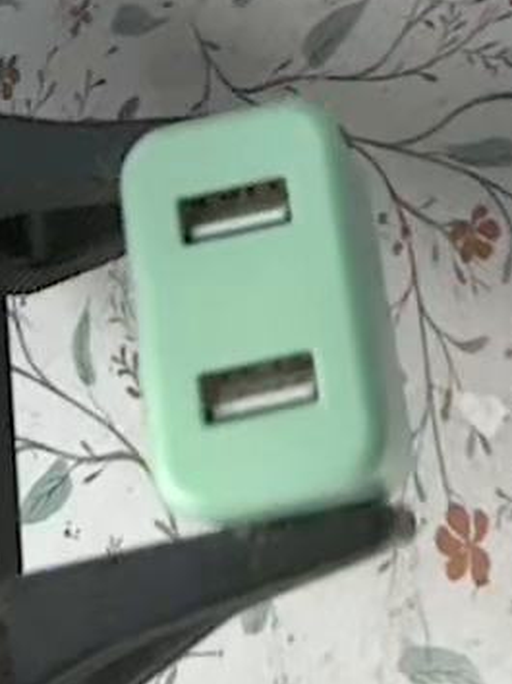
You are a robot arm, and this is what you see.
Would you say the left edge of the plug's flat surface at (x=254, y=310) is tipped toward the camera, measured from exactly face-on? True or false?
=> False
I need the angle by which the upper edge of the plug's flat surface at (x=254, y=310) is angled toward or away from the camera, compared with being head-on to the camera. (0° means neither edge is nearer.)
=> Away by 7 degrees
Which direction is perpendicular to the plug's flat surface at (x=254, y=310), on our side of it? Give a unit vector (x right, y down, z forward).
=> (-0.17, -0.10, -0.98)
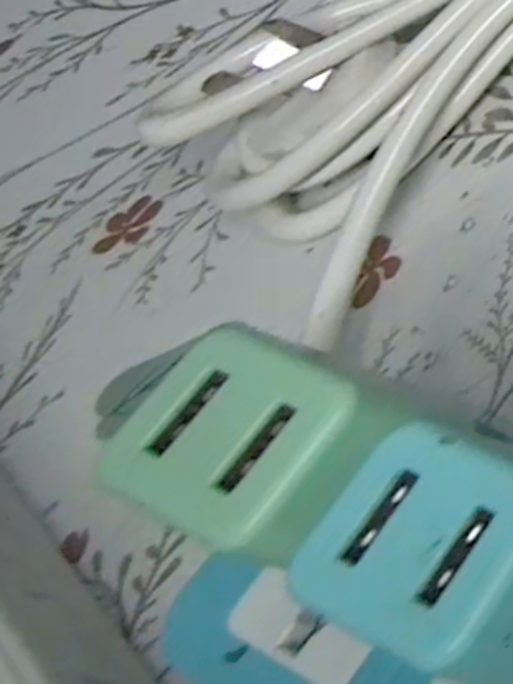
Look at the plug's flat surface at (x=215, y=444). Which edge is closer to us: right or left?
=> Right
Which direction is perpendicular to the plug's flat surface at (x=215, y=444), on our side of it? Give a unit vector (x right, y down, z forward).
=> (-0.64, -0.39, -0.67)
